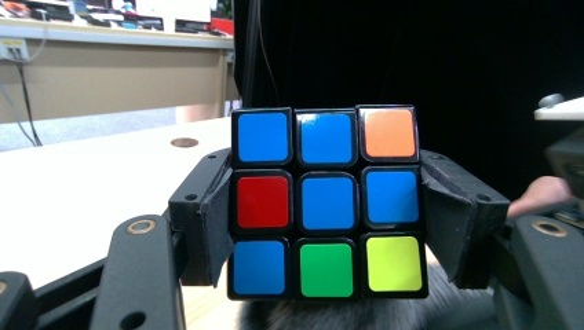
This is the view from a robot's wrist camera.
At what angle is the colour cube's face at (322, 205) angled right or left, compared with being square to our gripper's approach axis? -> 3 degrees left
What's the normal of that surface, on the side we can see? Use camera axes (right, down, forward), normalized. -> x=-0.05, y=-0.14, z=-0.99
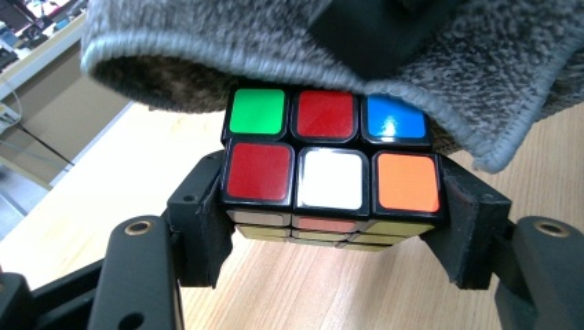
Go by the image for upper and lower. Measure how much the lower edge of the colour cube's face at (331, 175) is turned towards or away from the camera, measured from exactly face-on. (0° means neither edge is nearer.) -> 17 degrees towards
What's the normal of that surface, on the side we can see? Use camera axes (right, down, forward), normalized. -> x=-0.03, y=-0.32, z=-0.95
